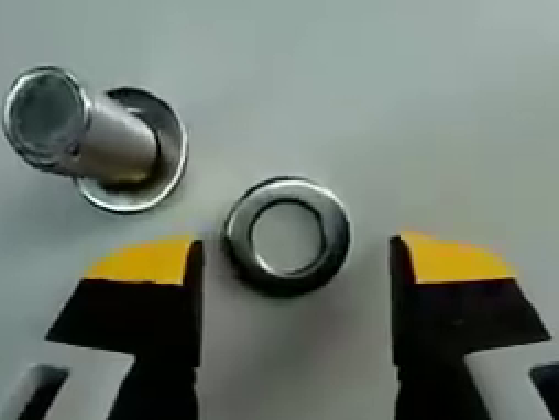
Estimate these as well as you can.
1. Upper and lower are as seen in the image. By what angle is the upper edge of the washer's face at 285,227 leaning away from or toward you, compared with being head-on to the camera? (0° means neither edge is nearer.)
Toward by 5°.
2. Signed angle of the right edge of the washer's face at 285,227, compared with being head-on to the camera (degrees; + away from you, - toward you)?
3
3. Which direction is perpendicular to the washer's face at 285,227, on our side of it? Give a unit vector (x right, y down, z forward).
x=0.04, y=0.05, z=-1.00
